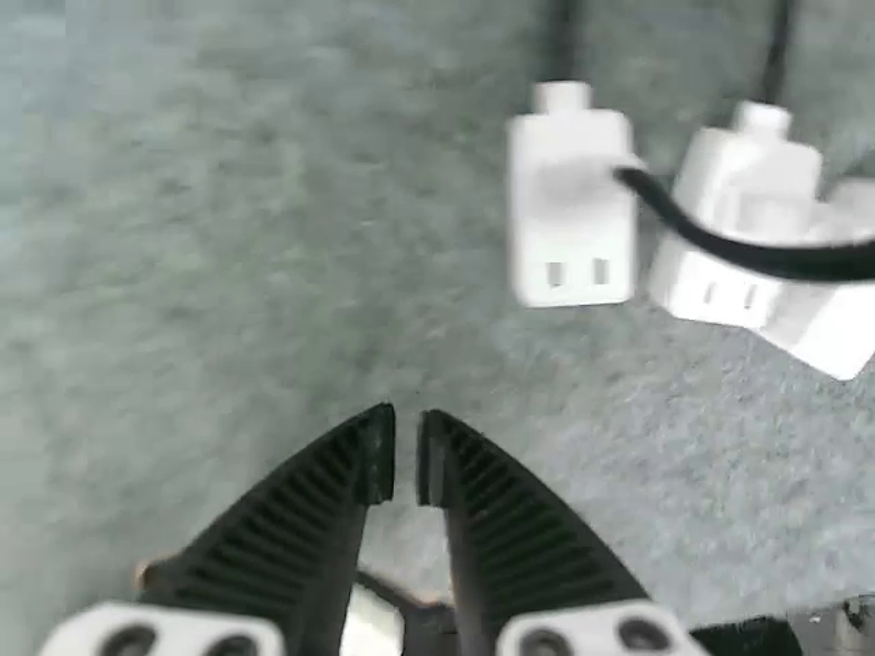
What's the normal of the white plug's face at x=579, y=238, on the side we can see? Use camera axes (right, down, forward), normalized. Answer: (-0.10, 0.37, -0.92)
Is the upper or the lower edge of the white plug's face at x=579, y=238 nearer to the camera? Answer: upper
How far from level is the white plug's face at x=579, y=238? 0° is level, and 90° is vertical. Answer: 5°
